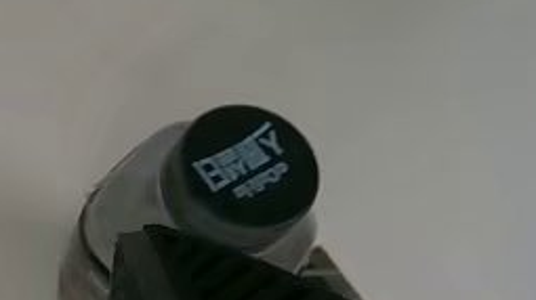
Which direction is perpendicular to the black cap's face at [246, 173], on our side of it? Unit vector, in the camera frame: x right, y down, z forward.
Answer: x=0.34, y=-0.42, z=-0.84
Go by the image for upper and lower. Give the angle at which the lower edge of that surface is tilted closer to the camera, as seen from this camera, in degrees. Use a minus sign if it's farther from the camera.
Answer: 25
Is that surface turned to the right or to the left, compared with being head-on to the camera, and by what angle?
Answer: 21 degrees to the right.
